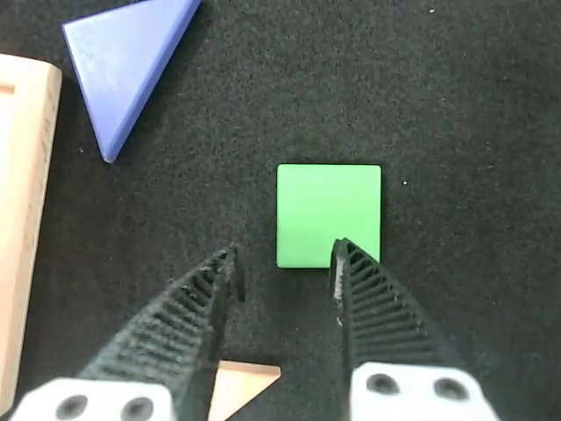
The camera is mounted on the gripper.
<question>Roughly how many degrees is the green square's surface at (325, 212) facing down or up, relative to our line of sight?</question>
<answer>1° down</answer>
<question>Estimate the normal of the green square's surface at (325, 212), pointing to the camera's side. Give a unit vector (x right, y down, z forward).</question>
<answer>x=0.05, y=0.02, z=-1.00</answer>
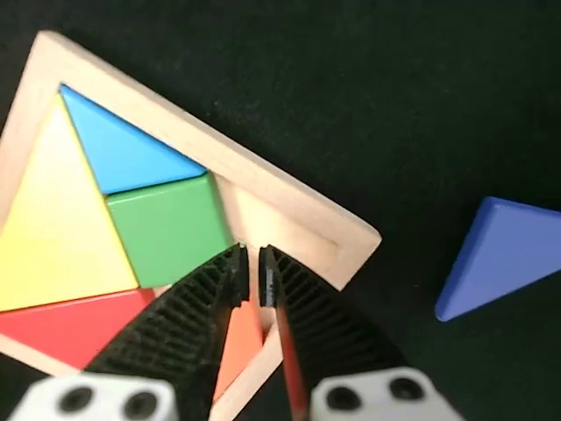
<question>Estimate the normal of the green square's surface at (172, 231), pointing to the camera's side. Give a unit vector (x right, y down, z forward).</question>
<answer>x=-0.02, y=0.41, z=-0.91</answer>
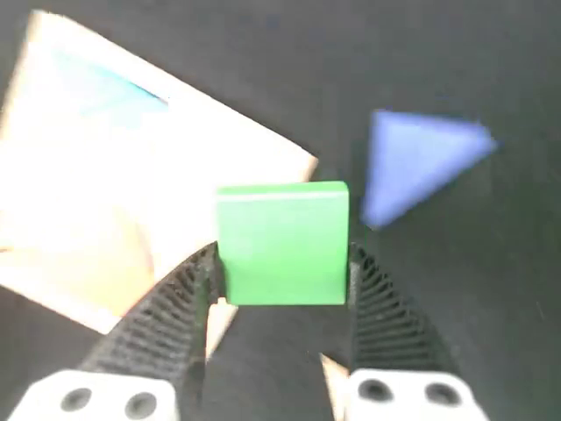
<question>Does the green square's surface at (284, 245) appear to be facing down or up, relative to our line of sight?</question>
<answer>down</answer>
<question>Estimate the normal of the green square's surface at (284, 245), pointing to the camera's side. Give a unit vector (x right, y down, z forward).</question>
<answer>x=-0.04, y=0.27, z=-0.96</answer>
